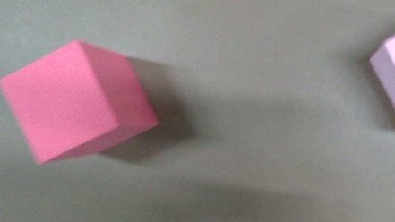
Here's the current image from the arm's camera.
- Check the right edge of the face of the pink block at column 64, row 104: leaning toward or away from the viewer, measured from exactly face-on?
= Toward
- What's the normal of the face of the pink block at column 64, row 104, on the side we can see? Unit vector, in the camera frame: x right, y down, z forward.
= [-0.29, 0.01, -0.96]
